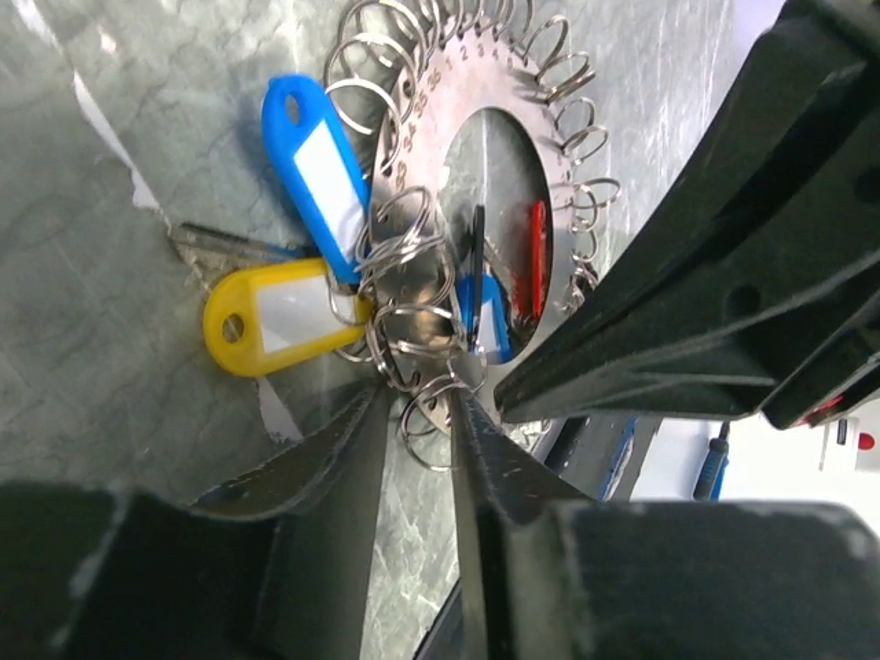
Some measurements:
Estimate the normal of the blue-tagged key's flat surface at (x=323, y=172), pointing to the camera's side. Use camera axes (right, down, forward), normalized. x=0.86, y=0.11, z=-0.49
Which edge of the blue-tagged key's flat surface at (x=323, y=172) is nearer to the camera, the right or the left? the left edge
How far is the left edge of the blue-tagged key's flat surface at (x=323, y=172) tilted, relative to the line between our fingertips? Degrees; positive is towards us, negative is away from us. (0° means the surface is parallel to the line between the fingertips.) 60
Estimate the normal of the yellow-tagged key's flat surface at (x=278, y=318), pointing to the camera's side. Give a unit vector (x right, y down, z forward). x=0.83, y=0.06, z=-0.56
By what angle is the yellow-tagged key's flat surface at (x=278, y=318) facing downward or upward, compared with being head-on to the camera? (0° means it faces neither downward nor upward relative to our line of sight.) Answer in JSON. {"direction": "down", "degrees": 3}
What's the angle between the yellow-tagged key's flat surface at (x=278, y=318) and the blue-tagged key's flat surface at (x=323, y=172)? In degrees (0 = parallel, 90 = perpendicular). 5 deg
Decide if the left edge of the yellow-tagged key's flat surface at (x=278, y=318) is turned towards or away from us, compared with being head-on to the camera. towards
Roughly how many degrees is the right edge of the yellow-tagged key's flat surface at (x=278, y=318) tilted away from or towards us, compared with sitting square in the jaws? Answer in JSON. {"direction": "away", "degrees": 56}
